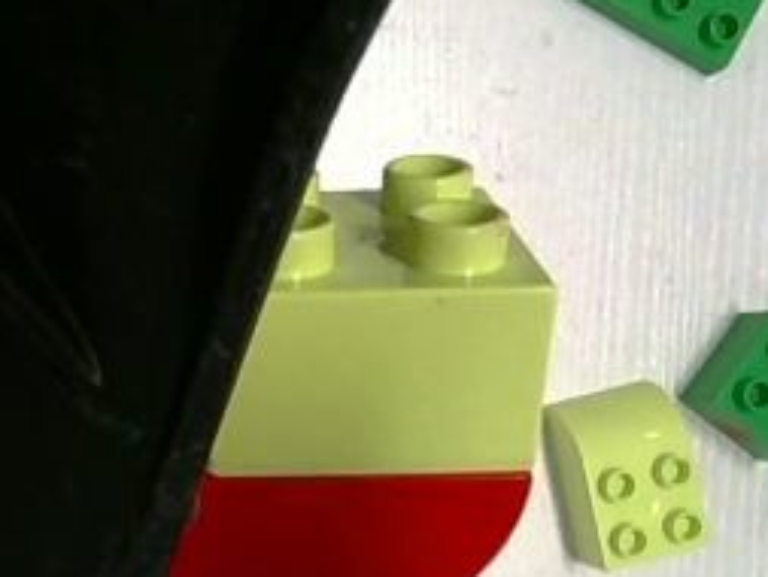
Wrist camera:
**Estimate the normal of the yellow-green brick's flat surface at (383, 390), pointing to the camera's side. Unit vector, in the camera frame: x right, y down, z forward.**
[0.15, 0.36, -0.92]

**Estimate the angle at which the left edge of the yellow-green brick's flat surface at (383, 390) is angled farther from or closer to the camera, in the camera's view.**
10° closer to the camera.

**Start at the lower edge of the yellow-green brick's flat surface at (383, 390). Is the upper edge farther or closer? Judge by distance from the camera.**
Closer.

